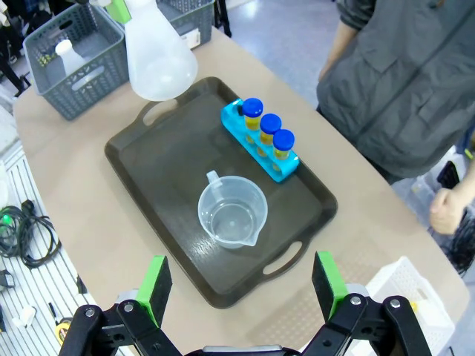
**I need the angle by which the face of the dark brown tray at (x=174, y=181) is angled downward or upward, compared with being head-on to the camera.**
up by 21°

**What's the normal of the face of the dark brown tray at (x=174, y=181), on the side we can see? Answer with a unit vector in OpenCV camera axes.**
[0.02, -0.36, -0.93]

